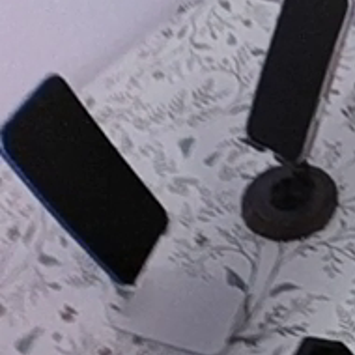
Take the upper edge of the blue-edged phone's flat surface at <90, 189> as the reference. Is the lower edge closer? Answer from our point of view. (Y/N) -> Y
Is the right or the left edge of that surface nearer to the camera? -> Left
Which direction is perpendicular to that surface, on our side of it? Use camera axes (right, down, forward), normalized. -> x=0.66, y=-0.15, z=-0.74
